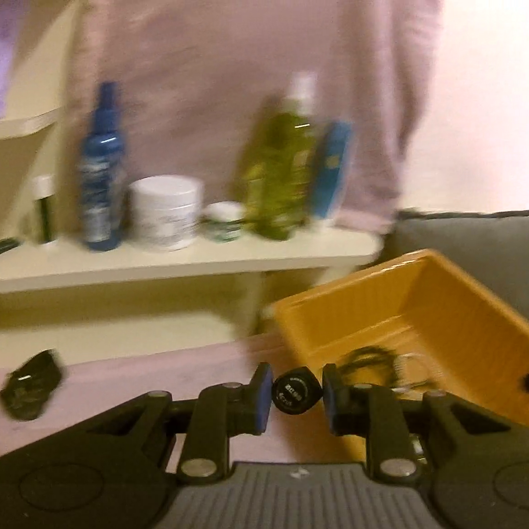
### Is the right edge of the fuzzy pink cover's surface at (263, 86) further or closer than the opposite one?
Further.

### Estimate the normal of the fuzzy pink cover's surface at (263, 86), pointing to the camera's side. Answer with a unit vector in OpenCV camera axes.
x=0.36, y=0.47, z=-0.81

